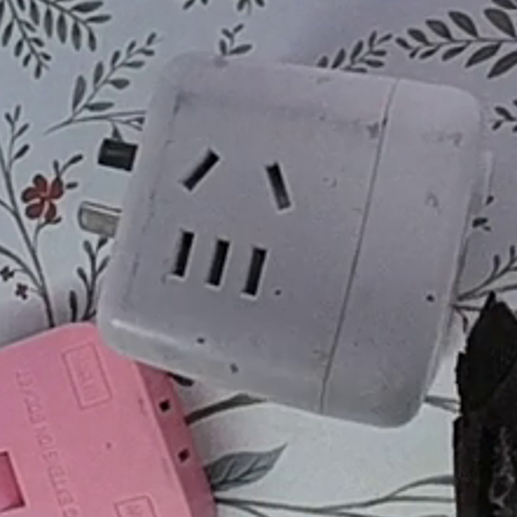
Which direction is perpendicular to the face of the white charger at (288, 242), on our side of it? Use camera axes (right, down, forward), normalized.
(-0.29, 0.00, -0.96)
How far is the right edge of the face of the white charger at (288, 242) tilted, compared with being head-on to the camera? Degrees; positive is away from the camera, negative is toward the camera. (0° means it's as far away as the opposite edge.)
-15
